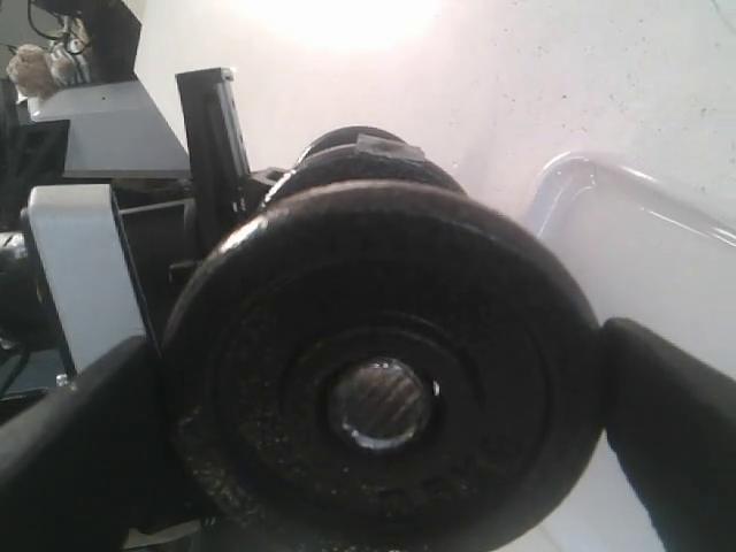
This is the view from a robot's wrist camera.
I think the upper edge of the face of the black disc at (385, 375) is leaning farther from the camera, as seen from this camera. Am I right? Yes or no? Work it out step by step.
Normal (right, down, forward): x=-0.02, y=0.32, z=-0.95
Result: no
